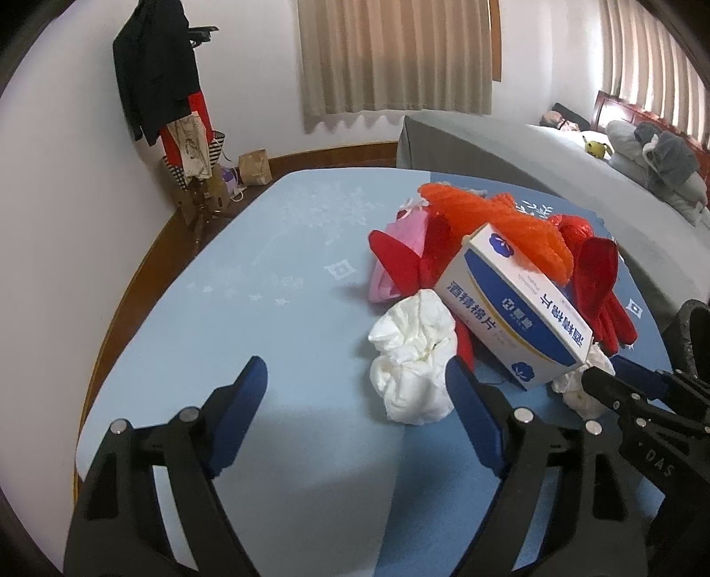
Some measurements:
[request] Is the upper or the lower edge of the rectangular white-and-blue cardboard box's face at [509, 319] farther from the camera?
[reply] The lower edge.
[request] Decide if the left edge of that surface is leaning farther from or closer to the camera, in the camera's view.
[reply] Farther from the camera.
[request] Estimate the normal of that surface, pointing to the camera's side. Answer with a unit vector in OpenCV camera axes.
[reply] (-0.72, 0.49, -0.50)
